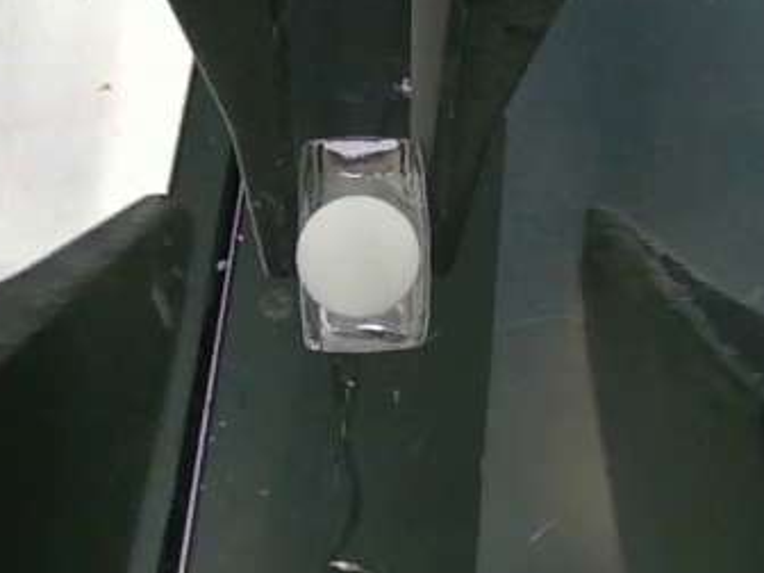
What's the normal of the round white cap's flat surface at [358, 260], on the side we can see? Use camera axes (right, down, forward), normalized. (0.00, 0.10, -1.00)
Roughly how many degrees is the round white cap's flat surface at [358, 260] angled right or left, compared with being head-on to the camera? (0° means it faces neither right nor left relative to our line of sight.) left by 1°
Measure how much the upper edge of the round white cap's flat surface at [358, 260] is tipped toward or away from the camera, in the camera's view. toward the camera by 4°
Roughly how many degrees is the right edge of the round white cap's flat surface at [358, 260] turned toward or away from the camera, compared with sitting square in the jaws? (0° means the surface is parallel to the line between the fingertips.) away from the camera by 2°
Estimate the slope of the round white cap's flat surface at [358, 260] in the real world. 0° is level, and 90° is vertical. 21°
